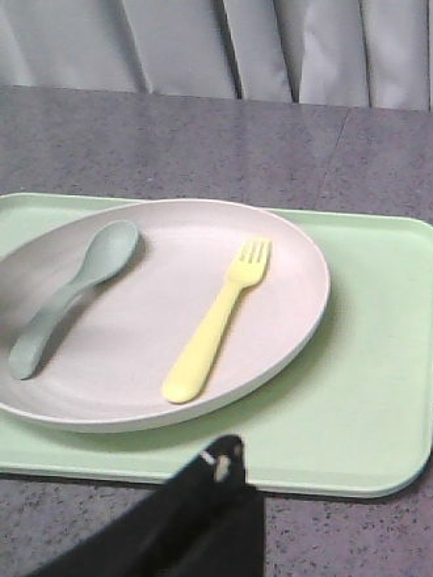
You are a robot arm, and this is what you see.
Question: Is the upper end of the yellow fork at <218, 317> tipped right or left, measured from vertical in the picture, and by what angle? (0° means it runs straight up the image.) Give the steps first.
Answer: Ends: upper <263, 236>; lower <171, 402>
Result: right by 29 degrees

